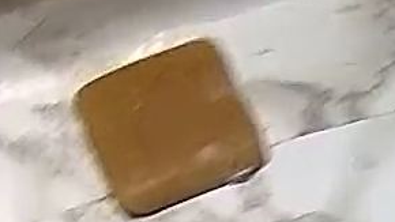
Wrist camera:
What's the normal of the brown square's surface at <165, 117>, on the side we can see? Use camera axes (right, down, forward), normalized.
(-0.06, -0.59, -0.81)
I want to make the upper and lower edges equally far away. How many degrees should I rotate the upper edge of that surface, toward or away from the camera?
turn it 36 deg toward the camera
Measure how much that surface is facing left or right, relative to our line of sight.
6 deg left
